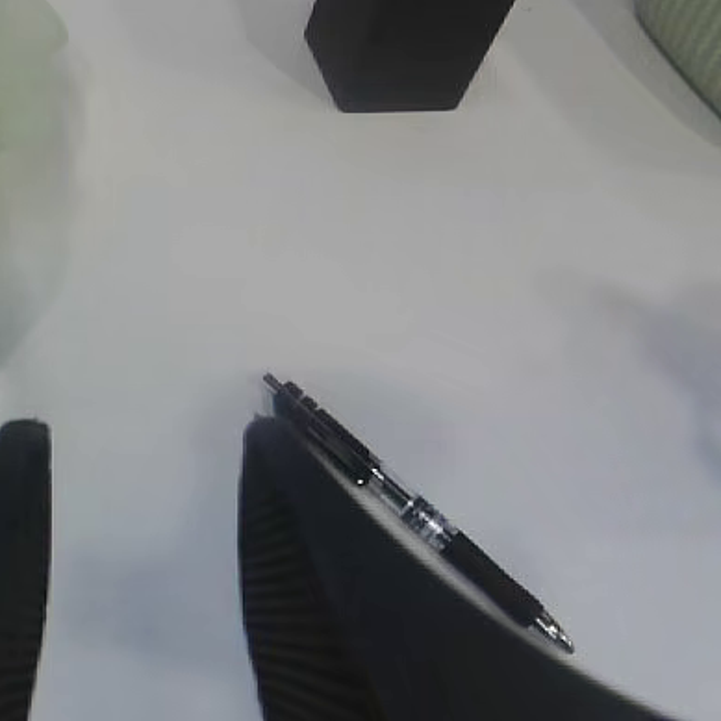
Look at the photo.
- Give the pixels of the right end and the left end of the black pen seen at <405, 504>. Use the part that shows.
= <573, 651> and <262, 379>
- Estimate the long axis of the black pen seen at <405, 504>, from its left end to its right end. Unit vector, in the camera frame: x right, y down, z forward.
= x=0.76, y=0.64, z=-0.13
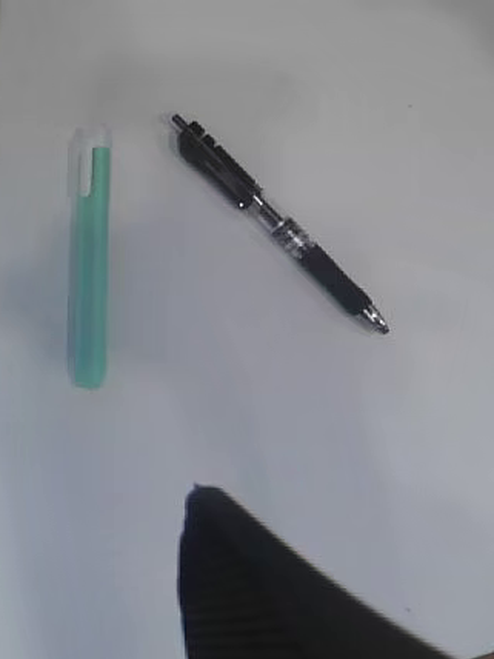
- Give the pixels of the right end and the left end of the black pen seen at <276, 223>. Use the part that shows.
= <388, 332> and <170, 120>
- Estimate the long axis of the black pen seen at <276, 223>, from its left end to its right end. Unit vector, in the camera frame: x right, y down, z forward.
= x=0.68, y=0.72, z=0.12
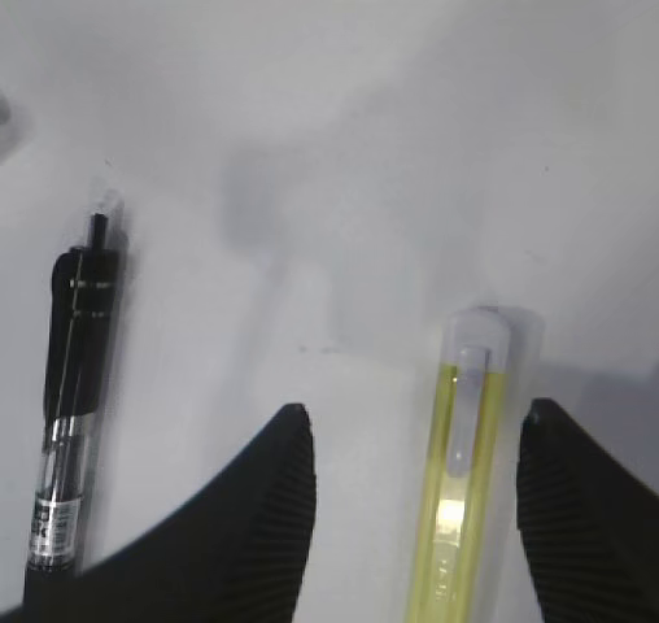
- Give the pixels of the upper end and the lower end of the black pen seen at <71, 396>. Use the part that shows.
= <93, 213> and <49, 598>
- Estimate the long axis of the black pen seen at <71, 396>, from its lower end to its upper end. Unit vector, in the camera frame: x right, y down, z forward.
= x=0.14, y=-0.98, z=-0.14
